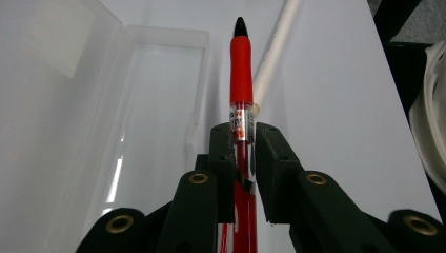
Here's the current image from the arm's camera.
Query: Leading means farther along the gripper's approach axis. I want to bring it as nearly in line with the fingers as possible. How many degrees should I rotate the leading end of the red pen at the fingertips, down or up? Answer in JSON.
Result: {"turn": "down", "degrees": 59}
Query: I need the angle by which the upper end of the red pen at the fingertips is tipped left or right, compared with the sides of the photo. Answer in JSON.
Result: {"direction": "left", "degrees": 2}
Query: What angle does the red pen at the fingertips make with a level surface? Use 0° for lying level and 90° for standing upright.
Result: 6°
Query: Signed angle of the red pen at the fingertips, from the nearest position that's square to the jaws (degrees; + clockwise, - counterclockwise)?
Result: -1
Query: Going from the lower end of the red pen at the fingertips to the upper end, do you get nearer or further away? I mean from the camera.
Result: further away
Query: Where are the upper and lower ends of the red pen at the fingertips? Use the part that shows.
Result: (239, 17) and (248, 252)
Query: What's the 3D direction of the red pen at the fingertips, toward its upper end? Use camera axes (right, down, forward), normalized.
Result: [-0.02, -0.97, 0.23]
